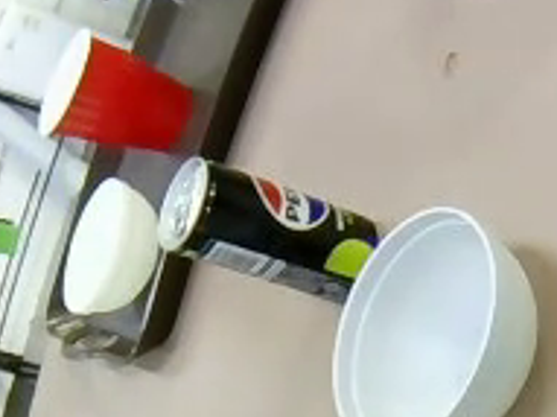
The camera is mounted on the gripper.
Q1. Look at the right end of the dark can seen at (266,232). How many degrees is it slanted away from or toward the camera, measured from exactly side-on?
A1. away by 24°

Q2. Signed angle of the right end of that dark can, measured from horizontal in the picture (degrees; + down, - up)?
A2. 19

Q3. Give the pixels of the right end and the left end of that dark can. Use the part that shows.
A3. (367,267) and (165,198)

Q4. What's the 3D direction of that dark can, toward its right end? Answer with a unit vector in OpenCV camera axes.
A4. (0.86, 0.32, 0.40)

